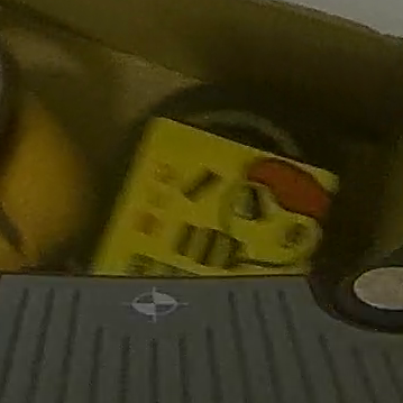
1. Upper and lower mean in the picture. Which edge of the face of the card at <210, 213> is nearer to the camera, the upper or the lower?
lower
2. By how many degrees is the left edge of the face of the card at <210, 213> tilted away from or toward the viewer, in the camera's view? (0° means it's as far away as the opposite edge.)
3° toward
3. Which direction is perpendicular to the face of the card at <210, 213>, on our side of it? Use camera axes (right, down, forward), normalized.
[0.04, -0.16, -0.99]
